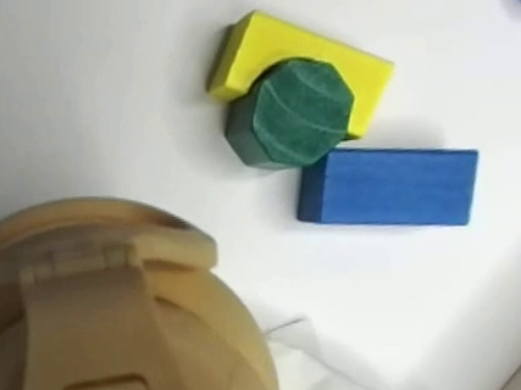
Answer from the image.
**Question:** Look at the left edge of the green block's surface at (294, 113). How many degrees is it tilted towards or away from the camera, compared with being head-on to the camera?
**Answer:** towards by 13 degrees

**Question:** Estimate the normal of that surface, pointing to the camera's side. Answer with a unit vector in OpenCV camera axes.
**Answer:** [0.20, 0.04, -0.98]

